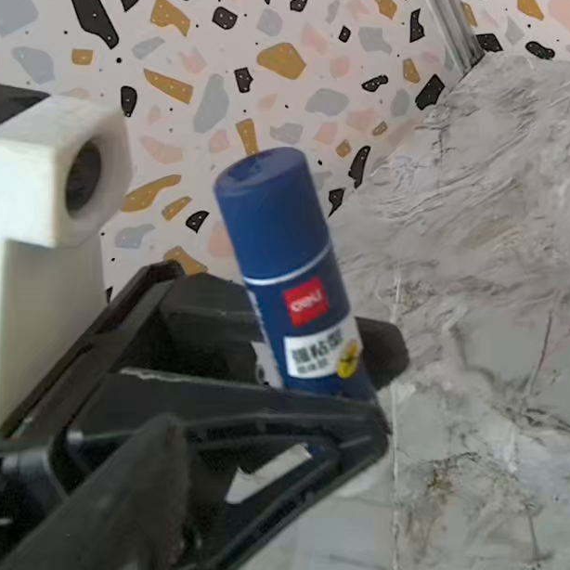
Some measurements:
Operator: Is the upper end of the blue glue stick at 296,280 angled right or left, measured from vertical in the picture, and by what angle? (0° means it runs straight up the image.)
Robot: 18° left.
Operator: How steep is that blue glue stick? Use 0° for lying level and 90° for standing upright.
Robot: 73°.
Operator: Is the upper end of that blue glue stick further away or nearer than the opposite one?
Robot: Nearer.
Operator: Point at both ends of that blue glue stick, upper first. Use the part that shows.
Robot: 256,153 and 338,416
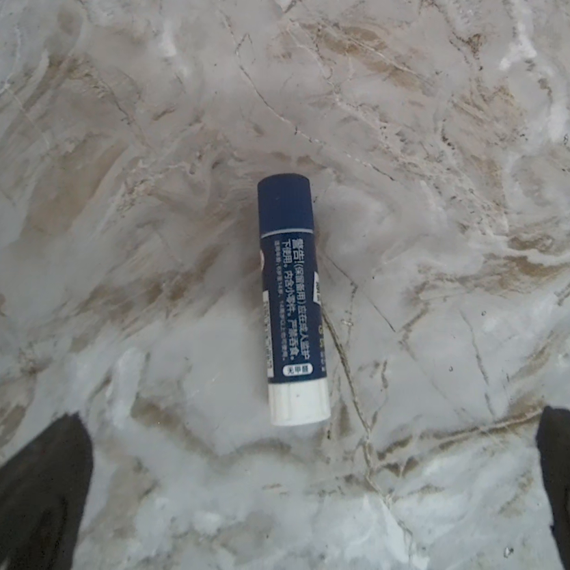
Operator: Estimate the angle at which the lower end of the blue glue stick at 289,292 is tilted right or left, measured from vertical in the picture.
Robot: 4° right.
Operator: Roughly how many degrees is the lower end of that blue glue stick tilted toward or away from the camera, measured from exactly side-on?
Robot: 6° toward.
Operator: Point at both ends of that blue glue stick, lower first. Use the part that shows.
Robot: 299,424 and 281,174
